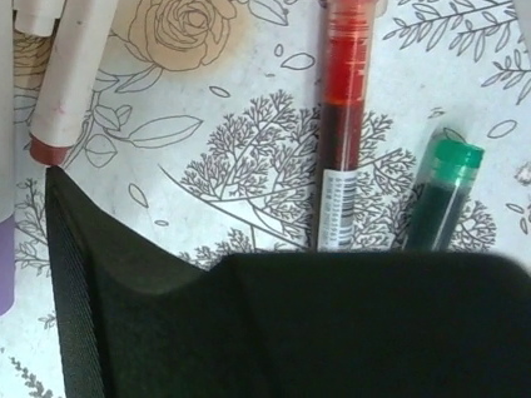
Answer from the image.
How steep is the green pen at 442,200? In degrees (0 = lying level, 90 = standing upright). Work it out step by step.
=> Ends: lower 420,256; upper 464,142
Axis, upper to lower (right, down, forward): [-0.27, 0.91, 0.32]
Up: [0.36, 0.39, -0.85]
Result: 1°
